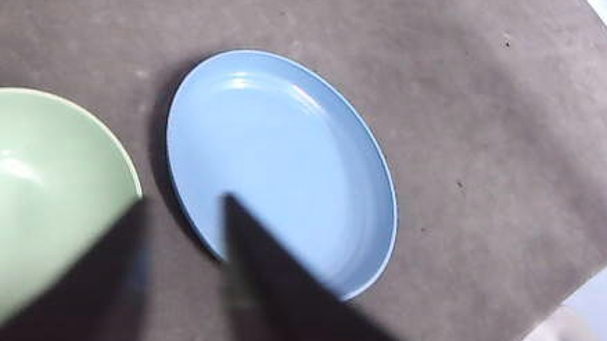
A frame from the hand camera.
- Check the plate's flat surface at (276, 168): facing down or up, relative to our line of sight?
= Up.
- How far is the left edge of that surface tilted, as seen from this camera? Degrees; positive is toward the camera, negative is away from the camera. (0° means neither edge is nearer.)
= 37
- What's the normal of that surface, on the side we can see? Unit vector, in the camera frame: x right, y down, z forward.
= (0.58, -0.40, -0.70)
